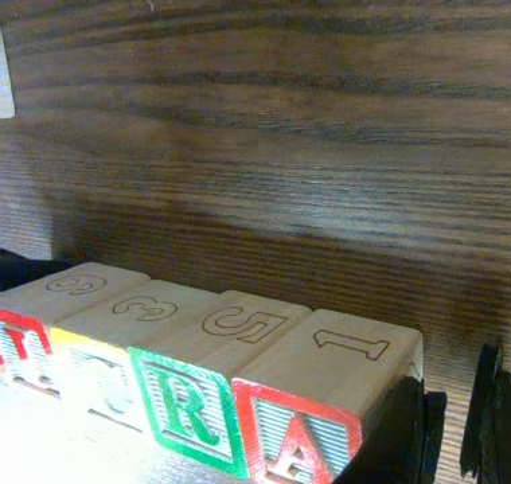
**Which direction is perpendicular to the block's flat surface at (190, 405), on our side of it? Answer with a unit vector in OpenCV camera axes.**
[-0.67, 0.32, -0.67]

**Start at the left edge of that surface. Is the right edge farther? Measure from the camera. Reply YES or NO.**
NO

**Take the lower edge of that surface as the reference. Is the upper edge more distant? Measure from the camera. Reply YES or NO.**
NO

